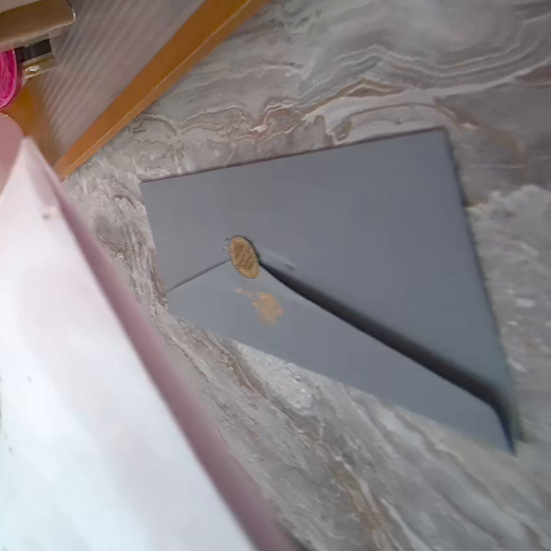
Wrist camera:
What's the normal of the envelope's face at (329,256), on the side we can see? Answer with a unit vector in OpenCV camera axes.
[-0.76, 0.28, -0.59]
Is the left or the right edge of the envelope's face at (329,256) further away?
the left edge
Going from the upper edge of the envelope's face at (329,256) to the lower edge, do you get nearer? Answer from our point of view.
nope
